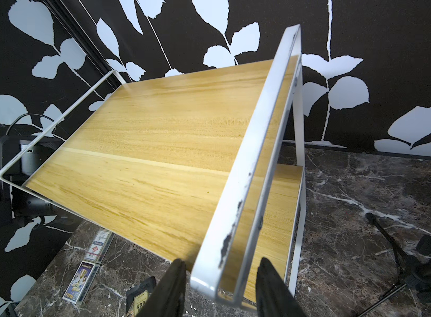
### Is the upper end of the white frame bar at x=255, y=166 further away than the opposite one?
Yes.

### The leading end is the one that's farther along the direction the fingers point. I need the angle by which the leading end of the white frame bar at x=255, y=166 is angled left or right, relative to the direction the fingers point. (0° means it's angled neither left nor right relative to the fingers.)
25° right.

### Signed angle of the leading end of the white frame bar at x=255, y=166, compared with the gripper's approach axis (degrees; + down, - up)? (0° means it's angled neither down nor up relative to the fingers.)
-33

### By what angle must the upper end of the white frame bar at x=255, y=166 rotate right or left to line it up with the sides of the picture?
Turn it 18° left.

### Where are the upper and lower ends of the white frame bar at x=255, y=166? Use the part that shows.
x=300, y=25 and x=212, y=299

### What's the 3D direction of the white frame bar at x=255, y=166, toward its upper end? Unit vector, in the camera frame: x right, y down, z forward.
(0.38, -0.78, 0.49)

